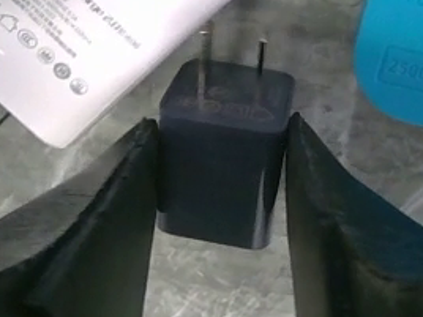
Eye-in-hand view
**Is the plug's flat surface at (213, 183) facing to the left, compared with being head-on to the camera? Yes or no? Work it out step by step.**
Normal (right, down, forward): (-0.22, 0.56, -0.80)
Result: yes

